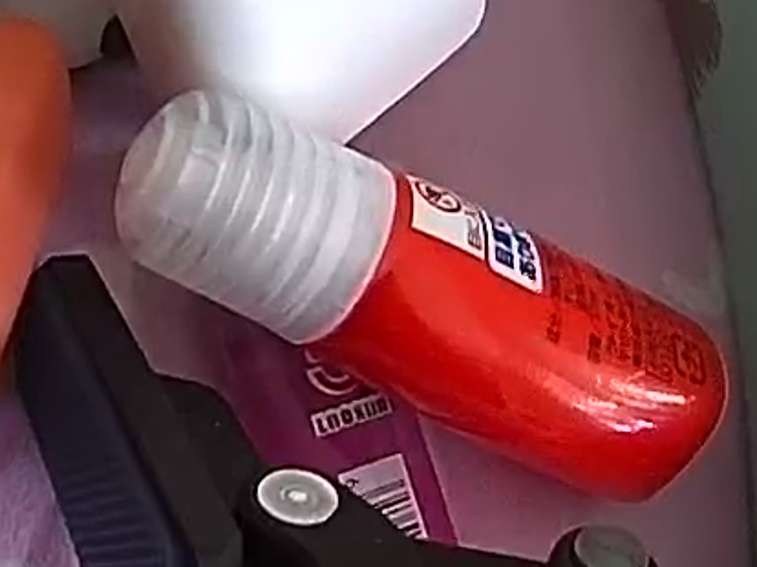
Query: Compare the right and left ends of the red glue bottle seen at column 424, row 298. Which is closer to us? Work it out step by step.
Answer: Ends: right column 710, row 449; left column 130, row 144
Axis, left to right (right, down, forward): [0.82, 0.43, 0.38]
Result: Left.
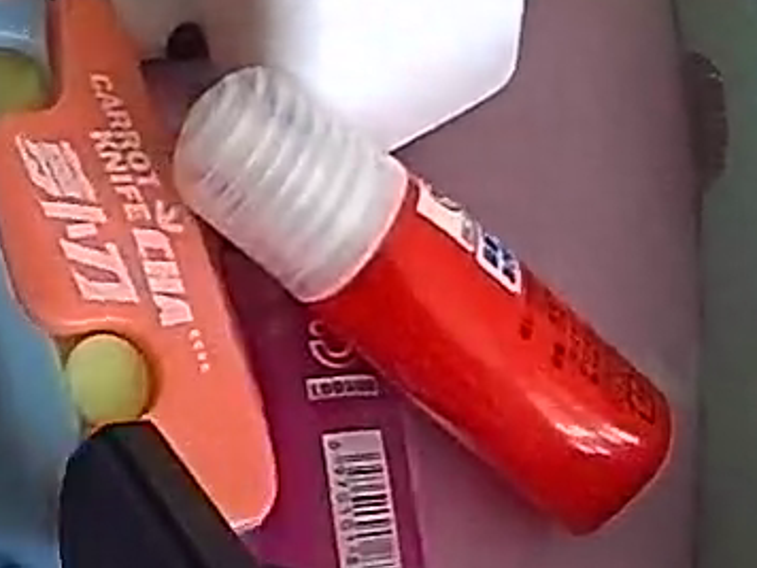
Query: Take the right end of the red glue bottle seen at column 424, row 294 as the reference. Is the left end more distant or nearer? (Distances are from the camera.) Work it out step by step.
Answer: Ends: left column 196, row 103; right column 640, row 493
Axis, right to left (right, down, forward): [-0.74, -0.60, -0.29]
Result: Nearer.
